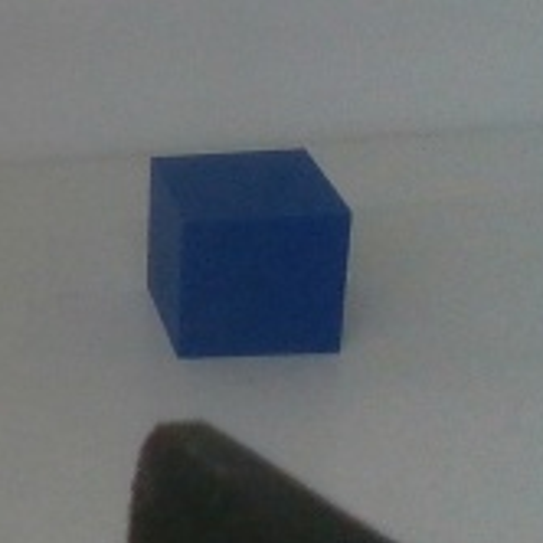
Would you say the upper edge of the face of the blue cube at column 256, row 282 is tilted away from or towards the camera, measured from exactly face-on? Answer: towards the camera
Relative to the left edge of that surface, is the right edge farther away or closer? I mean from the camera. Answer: farther away
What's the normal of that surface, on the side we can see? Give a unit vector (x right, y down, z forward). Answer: x=0.21, y=0.46, z=-0.86
